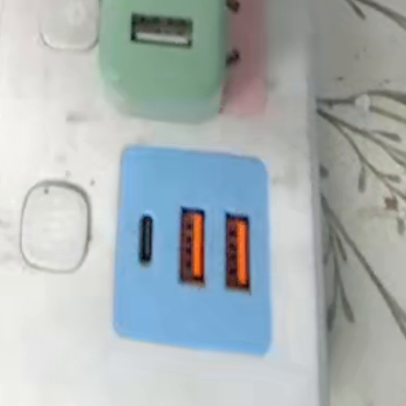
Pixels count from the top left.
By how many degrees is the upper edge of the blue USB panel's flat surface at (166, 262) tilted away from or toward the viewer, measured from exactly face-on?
toward by 3 degrees
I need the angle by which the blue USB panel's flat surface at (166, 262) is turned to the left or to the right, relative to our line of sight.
right by 2 degrees
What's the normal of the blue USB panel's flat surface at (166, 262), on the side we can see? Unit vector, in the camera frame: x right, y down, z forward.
[0.06, 0.00, -1.00]
